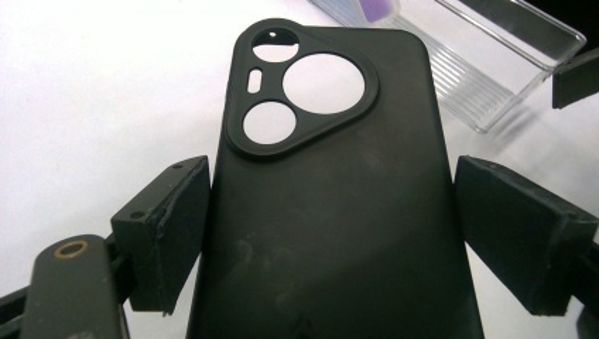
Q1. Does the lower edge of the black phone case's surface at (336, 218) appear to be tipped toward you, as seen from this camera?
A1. yes

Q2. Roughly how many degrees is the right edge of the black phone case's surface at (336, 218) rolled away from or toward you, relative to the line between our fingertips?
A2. toward by 1 deg

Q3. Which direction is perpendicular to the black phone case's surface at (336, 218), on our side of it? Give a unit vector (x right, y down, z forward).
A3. x=-0.02, y=-0.36, z=-0.93

